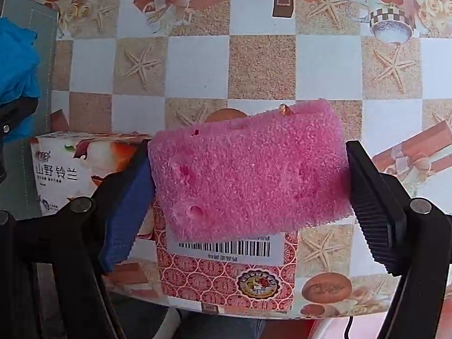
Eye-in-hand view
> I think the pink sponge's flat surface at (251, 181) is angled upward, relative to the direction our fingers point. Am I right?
Yes
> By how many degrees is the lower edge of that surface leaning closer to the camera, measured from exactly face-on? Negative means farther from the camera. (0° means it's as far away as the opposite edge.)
-18
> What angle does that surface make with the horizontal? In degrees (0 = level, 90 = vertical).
6°
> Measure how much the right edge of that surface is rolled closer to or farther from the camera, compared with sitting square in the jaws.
2° closer
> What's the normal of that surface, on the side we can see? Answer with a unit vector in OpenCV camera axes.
x=-0.12, y=0.27, z=-0.96
